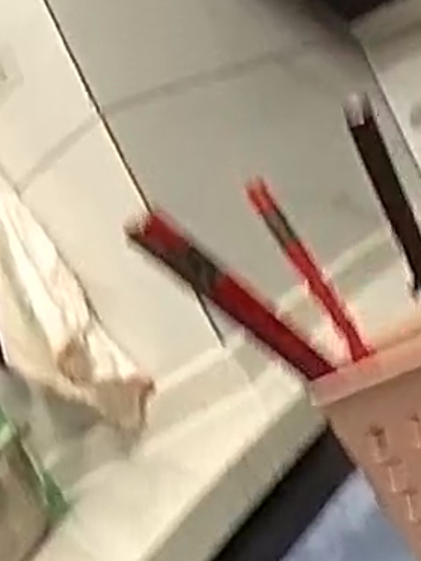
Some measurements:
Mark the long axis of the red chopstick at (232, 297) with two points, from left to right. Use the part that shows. (135, 218) and (328, 377)
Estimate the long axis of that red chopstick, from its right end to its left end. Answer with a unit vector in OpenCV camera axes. (-0.76, -0.65, -0.02)
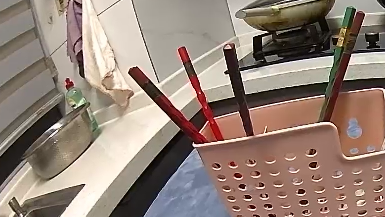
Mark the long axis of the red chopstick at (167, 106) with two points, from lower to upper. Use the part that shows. (204, 145) and (130, 67)
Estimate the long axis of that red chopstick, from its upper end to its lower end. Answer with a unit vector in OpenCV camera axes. (0.66, 0.70, 0.25)
